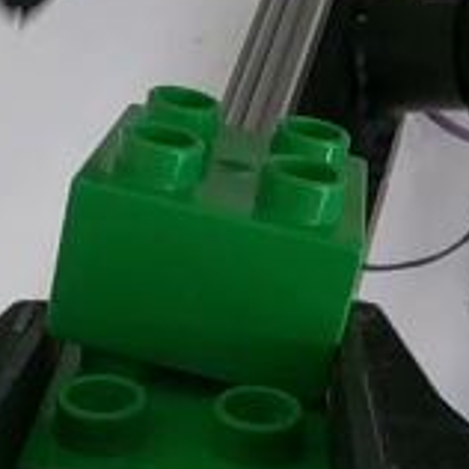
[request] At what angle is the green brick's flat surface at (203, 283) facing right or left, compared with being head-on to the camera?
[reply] left by 6°
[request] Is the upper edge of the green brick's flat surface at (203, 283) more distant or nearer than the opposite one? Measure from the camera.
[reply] nearer
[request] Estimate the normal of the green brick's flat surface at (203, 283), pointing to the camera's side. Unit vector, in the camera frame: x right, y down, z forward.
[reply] [-0.07, 0.30, -0.95]
